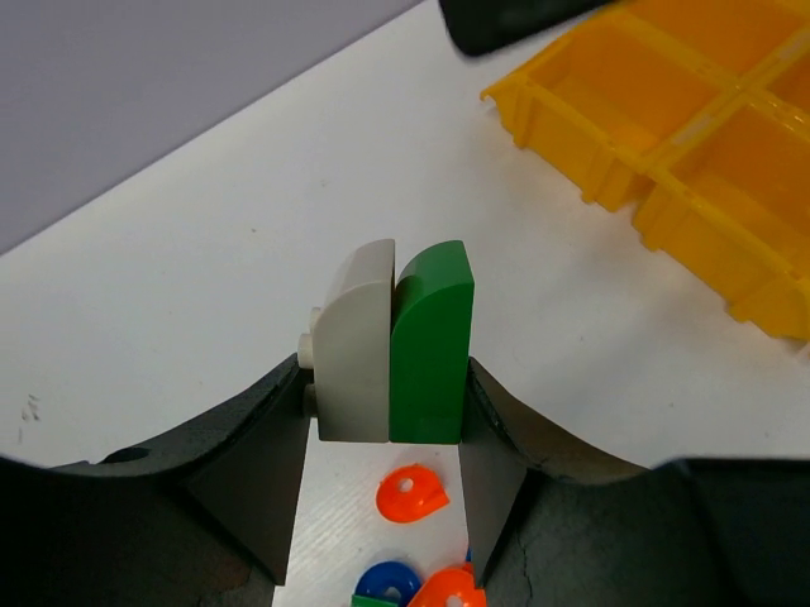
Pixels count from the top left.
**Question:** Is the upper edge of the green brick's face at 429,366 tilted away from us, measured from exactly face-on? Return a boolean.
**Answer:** false

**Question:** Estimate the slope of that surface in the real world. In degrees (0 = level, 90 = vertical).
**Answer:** 47°

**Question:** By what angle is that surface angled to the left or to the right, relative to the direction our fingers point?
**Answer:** 0°

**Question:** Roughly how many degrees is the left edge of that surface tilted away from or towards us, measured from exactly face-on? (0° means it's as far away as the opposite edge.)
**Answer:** towards by 3°

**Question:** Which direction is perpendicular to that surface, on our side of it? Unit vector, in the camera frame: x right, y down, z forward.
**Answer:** [0.00, 0.40, -0.92]

